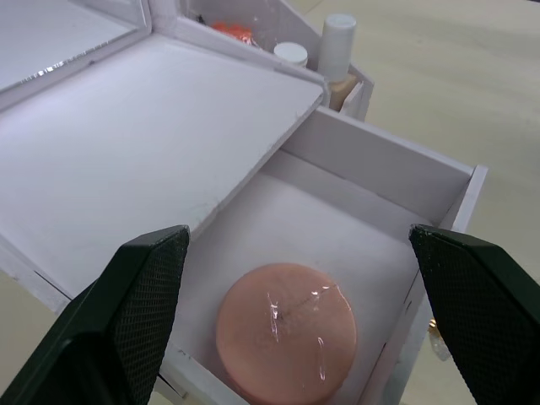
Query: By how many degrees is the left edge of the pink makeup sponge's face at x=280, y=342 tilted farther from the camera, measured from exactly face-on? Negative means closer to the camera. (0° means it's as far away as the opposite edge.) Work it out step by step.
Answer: Normal (right, down, forward): x=0.02, y=-0.64, z=-0.77
Result: -3
